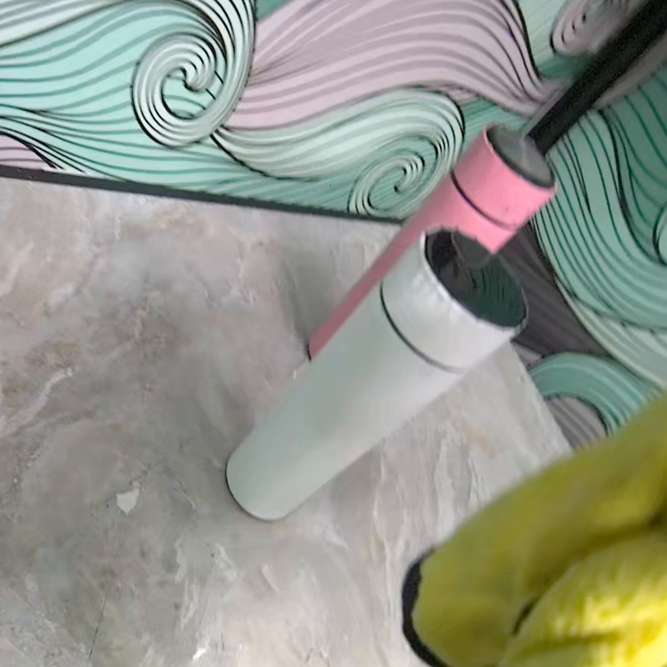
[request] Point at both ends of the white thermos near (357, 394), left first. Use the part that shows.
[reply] (241, 507) and (496, 259)
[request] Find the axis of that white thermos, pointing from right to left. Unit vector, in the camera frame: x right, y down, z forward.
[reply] [-0.52, 0.61, 0.60]
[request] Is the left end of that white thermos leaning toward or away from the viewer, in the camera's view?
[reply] Away from the viewer.
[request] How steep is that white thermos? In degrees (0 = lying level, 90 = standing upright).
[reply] 89 deg.
